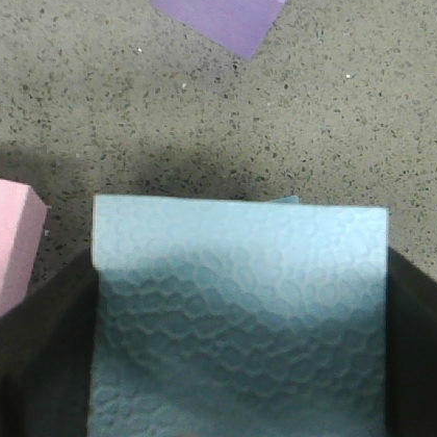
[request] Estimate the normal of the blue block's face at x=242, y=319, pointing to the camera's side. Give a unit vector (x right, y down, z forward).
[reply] [-0.02, -0.02, -1.00]
